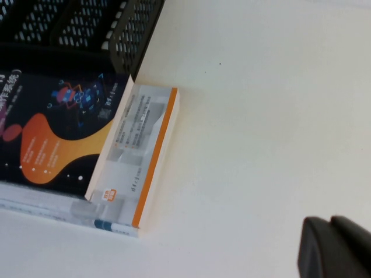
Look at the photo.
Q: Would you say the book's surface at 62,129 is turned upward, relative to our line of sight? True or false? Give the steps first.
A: Normal (right, down, forward): (-0.09, -0.49, -0.87)
Result: True.
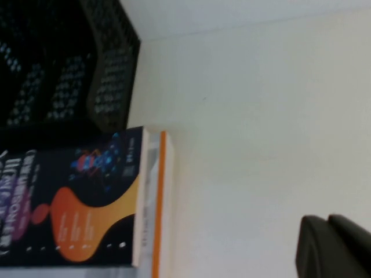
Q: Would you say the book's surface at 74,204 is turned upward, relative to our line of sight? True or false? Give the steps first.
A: Normal (right, down, forward): (-0.27, -0.54, -0.80)
Result: True.
